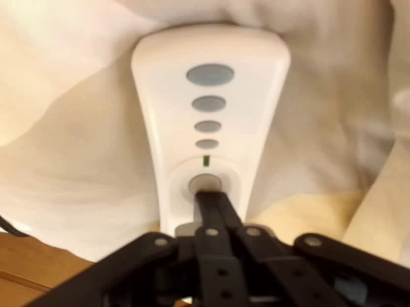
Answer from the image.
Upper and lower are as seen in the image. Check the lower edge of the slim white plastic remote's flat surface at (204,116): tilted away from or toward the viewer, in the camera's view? away
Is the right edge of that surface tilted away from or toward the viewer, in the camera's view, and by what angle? away by 7 deg
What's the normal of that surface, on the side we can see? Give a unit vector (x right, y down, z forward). (0.09, 0.69, -0.72)
